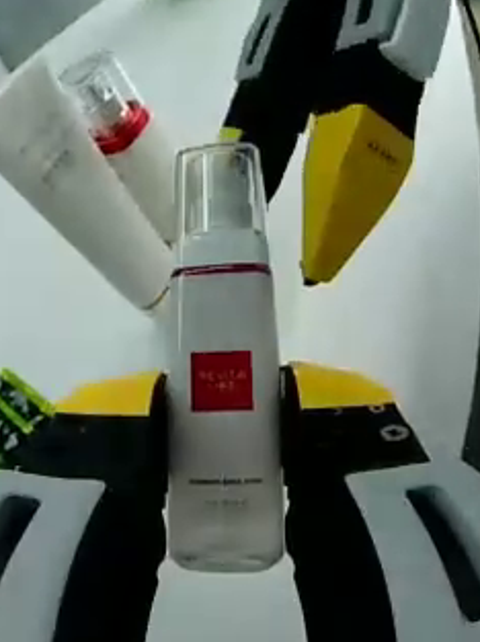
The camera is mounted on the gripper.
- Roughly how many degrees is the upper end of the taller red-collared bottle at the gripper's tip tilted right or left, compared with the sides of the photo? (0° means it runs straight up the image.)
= left by 2 degrees
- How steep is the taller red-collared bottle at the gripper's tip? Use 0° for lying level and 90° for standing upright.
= 19 degrees
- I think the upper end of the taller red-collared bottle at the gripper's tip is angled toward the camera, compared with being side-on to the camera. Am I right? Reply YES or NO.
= NO
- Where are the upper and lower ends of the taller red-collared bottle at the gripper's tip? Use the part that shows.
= (218,144) and (231,572)
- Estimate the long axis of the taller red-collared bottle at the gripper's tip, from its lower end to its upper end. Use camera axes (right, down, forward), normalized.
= [-0.04, -0.97, 0.22]
